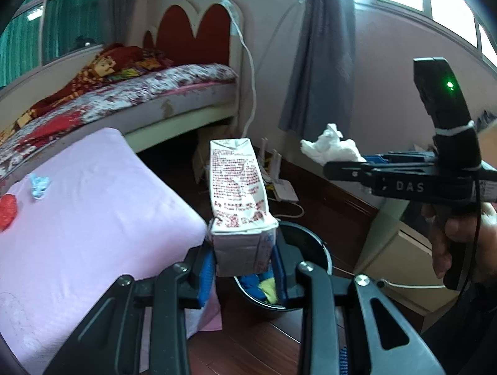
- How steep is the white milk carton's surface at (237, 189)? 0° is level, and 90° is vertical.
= 3 degrees
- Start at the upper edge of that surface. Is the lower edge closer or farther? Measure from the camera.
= closer
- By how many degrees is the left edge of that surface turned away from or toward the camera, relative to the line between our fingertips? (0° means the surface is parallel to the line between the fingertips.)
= toward by 2 degrees
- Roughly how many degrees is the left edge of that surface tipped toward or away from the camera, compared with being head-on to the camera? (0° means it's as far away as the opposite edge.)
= toward by 2 degrees
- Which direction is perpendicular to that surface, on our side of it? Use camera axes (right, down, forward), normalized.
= (0.06, -0.77, -0.64)
